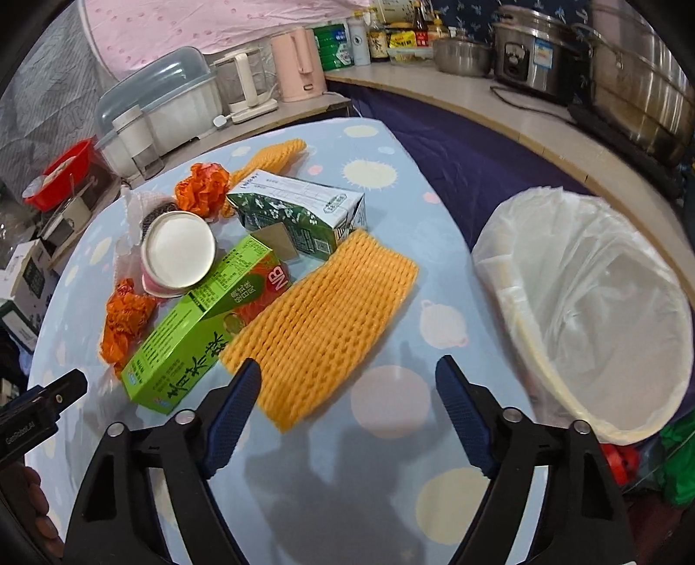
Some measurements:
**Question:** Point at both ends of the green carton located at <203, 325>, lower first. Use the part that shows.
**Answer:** <138, 408> and <277, 247>

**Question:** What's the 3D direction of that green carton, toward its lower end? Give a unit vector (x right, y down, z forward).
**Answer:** [-0.61, 0.70, -0.36]

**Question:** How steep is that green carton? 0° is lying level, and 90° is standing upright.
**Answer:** 4°.

